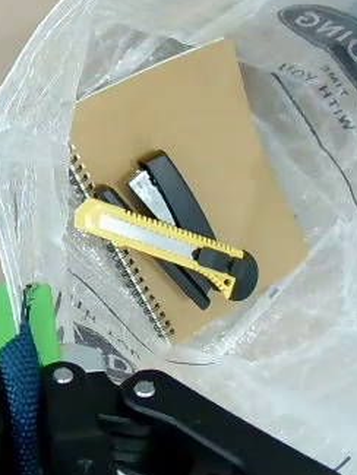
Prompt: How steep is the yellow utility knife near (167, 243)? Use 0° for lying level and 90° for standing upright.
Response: 7 degrees.

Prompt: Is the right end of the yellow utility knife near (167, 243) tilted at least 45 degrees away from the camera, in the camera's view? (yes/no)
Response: No.

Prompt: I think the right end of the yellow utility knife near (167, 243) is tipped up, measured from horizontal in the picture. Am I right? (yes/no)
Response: No.

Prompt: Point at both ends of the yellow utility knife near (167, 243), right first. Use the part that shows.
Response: (258, 278) and (76, 207)

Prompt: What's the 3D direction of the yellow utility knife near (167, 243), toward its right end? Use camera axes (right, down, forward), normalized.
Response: (0.82, 0.33, 0.47)

